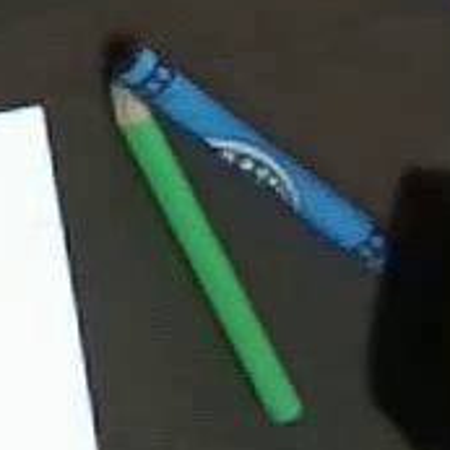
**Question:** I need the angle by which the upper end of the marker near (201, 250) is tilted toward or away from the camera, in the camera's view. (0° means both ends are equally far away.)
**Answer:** Toward the camera by 29°.

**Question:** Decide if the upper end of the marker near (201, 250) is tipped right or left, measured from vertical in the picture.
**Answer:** Left.

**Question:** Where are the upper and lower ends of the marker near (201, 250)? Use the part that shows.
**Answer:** (116, 86) and (291, 421)

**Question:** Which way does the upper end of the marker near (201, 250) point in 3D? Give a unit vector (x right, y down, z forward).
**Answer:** (-0.37, -0.80, -0.48)

